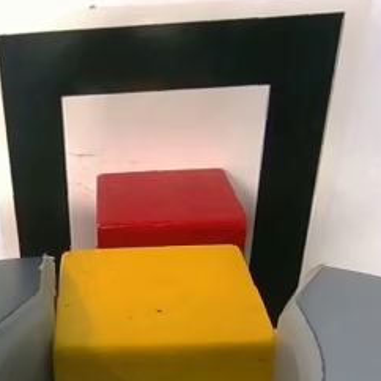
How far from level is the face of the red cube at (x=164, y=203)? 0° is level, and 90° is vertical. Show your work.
Normal (right, down, forward): (0.02, -0.92, -0.39)
Up: (0.13, 0.38, -0.92)
Result: 89°
